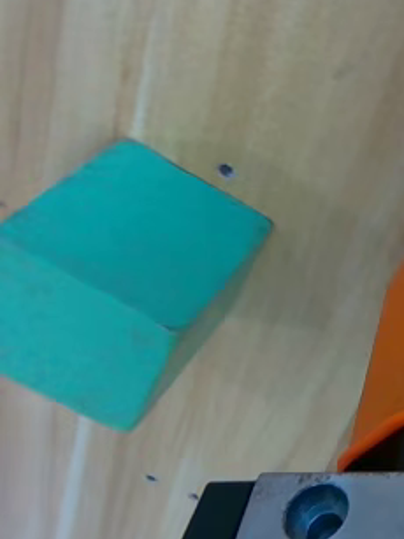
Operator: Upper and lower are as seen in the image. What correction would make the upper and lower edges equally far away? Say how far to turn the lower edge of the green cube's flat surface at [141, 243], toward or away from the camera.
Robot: turn it away from the camera by 38°
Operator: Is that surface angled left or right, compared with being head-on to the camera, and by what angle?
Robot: right by 14°
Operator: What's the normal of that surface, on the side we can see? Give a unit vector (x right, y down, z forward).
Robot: [0.24, -0.59, -0.77]
